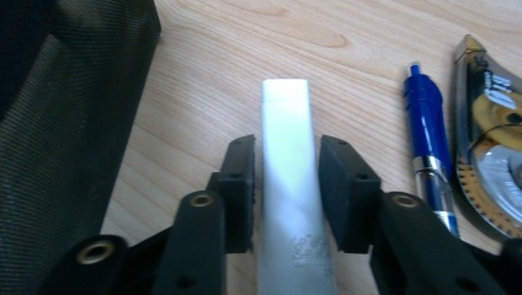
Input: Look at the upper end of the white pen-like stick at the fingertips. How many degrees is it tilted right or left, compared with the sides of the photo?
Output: left by 3°
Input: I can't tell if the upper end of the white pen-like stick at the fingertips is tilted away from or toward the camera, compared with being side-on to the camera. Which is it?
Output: away from the camera
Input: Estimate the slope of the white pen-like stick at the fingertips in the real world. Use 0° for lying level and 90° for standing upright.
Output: 2°
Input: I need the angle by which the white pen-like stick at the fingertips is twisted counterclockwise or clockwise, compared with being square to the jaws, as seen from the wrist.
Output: 0°
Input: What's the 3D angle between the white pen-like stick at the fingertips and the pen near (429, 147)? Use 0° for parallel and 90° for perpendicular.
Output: 8°
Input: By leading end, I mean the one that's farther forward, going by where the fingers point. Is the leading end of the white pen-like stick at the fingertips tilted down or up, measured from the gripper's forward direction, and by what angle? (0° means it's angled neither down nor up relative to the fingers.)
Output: up by 48°
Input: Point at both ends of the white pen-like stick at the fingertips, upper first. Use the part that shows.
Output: (285, 79) and (295, 294)
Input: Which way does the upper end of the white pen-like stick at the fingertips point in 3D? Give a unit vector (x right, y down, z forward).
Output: (0.00, -0.91, 0.41)
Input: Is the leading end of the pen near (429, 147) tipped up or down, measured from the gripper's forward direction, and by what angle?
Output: up by 48°
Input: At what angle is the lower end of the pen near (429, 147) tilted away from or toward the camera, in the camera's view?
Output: toward the camera by 27°
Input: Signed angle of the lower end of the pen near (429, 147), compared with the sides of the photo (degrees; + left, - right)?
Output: -8
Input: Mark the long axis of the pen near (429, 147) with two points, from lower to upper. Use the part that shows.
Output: (441, 236) and (417, 62)
